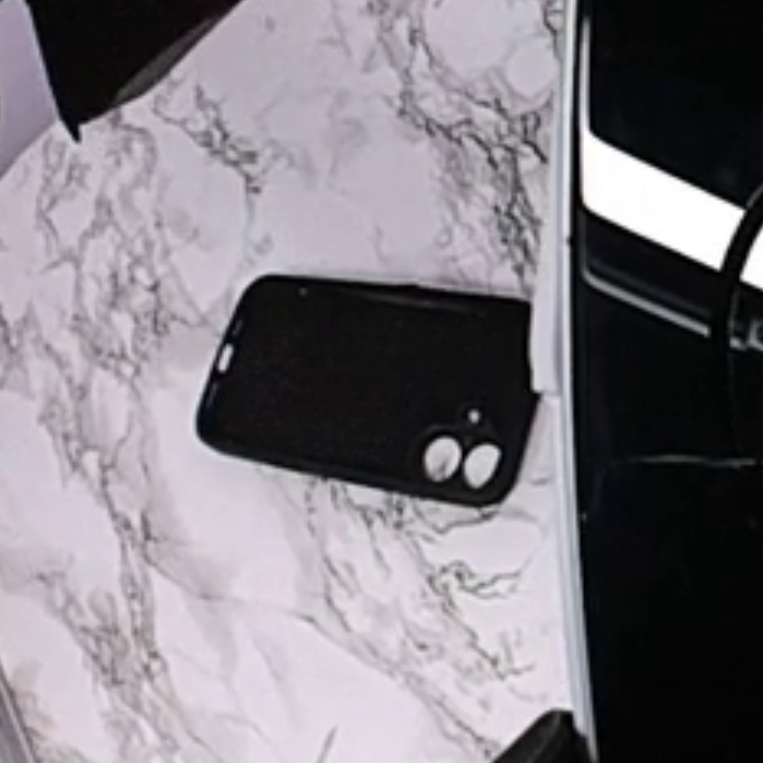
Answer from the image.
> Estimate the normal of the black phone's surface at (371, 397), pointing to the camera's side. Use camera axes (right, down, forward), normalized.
[-0.52, -0.35, -0.78]
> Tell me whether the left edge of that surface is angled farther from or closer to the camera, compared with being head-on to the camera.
Farther
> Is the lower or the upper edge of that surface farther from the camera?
Upper
